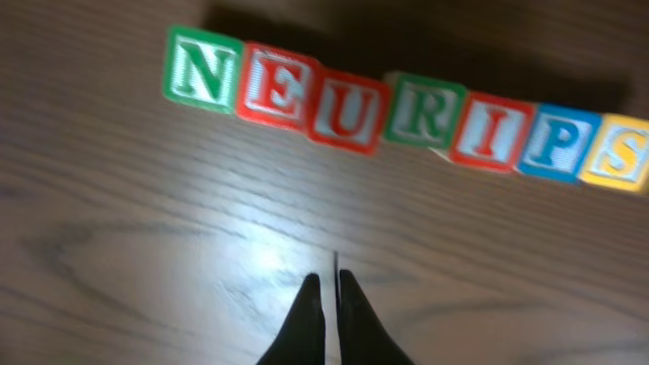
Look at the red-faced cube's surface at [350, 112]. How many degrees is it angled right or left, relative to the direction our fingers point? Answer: 1 degree right
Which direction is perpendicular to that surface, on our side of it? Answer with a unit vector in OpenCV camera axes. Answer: [0.02, 0.30, -0.95]
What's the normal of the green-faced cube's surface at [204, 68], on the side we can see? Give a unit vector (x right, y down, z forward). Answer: [0.02, 0.30, -0.95]
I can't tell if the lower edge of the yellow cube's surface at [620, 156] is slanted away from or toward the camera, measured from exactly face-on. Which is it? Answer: Away
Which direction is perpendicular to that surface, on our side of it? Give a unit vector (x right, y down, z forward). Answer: [0.01, 0.28, -0.96]
